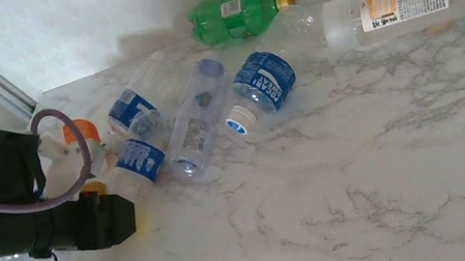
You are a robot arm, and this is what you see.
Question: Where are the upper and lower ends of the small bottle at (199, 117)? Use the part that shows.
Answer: (214, 56) and (184, 175)

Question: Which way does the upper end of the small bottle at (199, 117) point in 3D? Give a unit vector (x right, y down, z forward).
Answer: (0.18, -0.82, 0.54)

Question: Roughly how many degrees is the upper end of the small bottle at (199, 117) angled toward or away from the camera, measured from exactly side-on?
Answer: Away by 34°.

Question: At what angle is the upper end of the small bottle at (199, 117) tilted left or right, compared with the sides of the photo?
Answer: Right by 14°.

